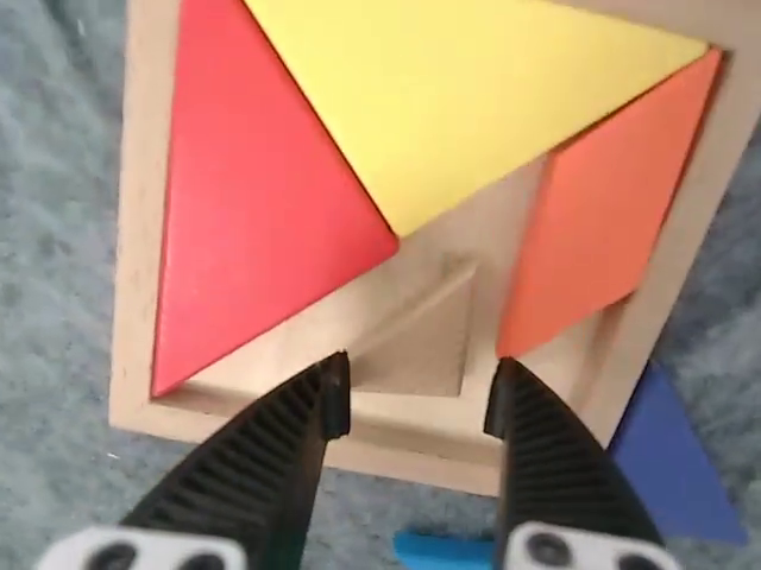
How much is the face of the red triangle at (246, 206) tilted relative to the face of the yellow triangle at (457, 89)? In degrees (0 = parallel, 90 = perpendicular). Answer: 3 degrees
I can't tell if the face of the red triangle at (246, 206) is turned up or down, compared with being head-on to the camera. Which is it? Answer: down
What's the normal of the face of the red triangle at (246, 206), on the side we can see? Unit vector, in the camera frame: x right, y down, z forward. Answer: [-0.04, 0.37, -0.93]
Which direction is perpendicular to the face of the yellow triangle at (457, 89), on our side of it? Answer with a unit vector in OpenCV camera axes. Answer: [0.00, 0.39, -0.92]
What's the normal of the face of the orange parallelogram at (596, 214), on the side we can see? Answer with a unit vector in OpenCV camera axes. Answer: [0.01, 0.38, -0.93]
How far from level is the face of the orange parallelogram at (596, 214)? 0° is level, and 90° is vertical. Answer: 4 degrees
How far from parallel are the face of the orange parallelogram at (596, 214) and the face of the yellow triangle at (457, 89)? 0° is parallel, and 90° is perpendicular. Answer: 1 degree
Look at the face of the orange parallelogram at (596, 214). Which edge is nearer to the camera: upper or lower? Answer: upper
